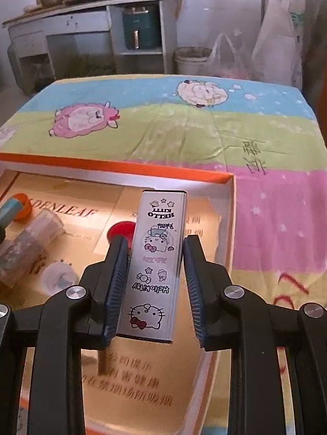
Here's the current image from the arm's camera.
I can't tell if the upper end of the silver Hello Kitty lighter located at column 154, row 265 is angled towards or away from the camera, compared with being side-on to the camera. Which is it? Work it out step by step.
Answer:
Ends: upper column 163, row 188; lower column 145, row 340
Axis, lower to upper (right, down, forward): (0.09, -0.88, 0.46)
Result: Away
